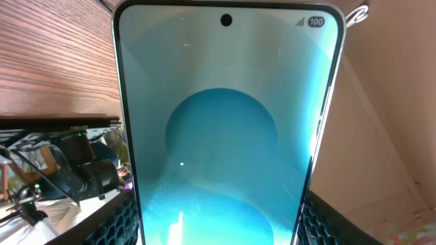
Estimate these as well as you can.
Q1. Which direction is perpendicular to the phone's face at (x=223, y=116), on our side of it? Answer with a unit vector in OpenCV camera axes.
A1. [-0.02, 0.34, -0.94]

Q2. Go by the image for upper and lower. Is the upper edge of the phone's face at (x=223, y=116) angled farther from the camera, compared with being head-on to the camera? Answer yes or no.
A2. no

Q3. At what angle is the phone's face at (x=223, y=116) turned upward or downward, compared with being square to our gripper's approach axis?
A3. up by 6 deg

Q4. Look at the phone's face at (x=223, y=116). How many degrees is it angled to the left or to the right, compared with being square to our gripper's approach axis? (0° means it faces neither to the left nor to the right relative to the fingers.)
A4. left by 1 deg

